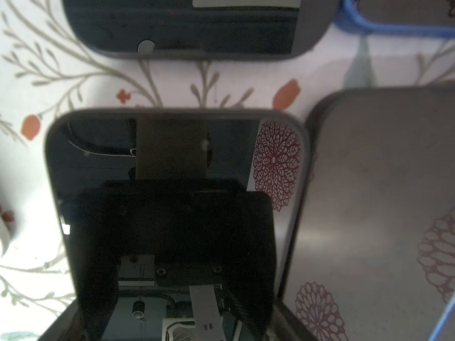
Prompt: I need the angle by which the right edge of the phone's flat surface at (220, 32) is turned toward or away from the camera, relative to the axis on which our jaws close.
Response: 1° toward

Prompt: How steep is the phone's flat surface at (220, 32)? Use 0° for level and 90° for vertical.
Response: 2°

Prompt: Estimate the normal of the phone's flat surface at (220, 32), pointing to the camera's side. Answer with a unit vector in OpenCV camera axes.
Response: (0.20, 0.34, -0.92)

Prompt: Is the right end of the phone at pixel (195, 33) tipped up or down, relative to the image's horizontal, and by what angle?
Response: 1° up

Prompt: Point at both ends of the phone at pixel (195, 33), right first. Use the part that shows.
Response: (330, 30) and (70, 36)

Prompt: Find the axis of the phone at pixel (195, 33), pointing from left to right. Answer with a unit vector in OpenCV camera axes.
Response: (0.98, 0.00, 0.21)

